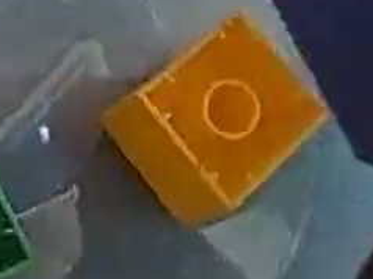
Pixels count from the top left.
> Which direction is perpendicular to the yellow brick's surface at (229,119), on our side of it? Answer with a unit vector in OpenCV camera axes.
(0.45, -0.16, -0.88)
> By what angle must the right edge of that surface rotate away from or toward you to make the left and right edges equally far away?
Turn it toward me by 29 degrees.
